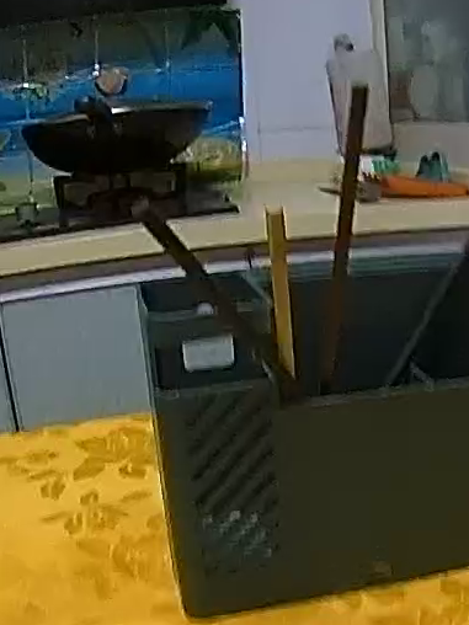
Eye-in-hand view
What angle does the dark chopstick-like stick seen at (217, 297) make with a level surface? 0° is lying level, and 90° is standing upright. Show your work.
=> Ends: upper (136, 204); lower (297, 393)
Axis, lower to upper (right, down, forward): [-0.52, -0.62, -0.59]
Up: [-0.07, -0.97, -0.24]
Result: 51 deg.
